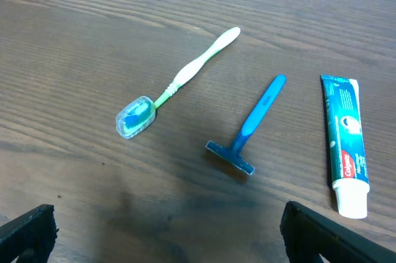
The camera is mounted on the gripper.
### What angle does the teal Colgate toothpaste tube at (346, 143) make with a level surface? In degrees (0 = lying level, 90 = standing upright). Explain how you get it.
Ends: upper (339, 71); lower (354, 218)
Axis, lower to upper (right, down, forward): [0.25, -0.79, 0.56]
Up: [0.13, -0.49, -0.86]
Result: 4 deg

